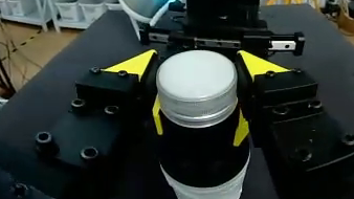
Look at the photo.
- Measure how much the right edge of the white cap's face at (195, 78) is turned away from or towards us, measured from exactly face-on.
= towards by 2 degrees
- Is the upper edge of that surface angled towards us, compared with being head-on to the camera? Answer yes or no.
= no
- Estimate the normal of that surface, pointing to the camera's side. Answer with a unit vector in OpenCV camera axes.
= [-0.08, -0.66, -0.75]
